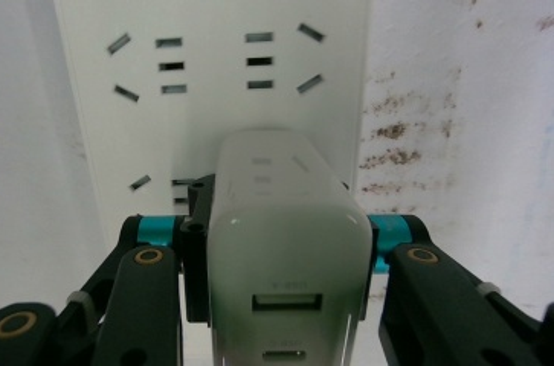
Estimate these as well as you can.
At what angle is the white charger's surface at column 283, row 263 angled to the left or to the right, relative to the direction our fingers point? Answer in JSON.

{"direction": "left", "degrees": 1}

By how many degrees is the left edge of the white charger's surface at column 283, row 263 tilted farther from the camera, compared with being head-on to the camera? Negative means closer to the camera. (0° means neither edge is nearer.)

-9

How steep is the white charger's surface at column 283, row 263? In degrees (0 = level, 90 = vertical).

1 degree

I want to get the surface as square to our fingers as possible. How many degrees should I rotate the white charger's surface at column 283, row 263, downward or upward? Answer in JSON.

{"turn": "up", "degrees": 3}

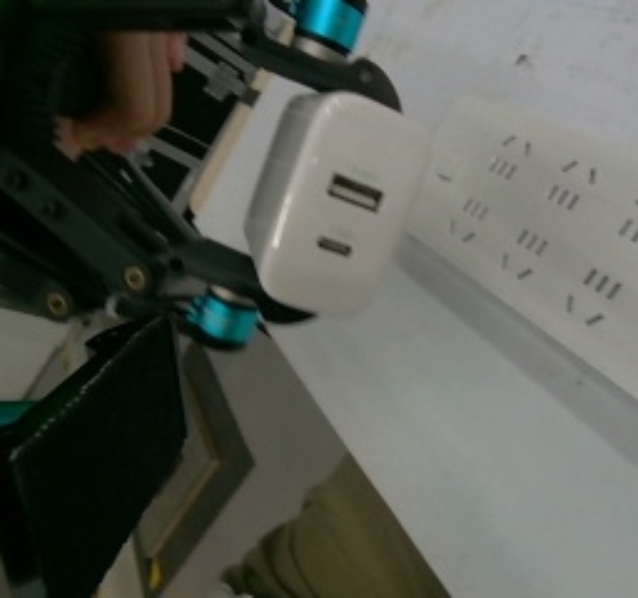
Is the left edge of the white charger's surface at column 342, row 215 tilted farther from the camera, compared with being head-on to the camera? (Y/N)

N

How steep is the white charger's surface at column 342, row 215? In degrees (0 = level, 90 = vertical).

68 degrees

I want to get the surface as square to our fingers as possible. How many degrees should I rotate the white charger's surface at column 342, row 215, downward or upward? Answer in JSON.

{"turn": "up", "degrees": 3}

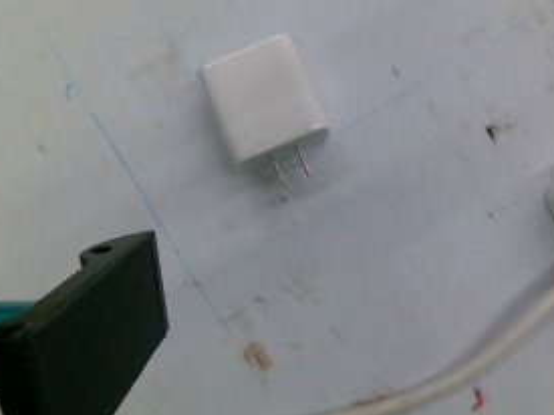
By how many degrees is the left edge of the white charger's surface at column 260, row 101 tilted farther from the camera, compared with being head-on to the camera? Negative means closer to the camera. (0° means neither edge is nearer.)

9

